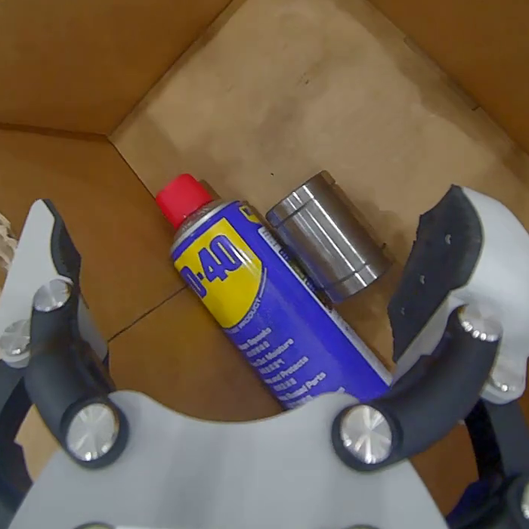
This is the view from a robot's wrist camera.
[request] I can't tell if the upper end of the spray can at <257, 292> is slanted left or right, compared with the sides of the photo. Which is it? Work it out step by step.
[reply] Ends: upper <169, 183>; lower <358, 419>
Result: left
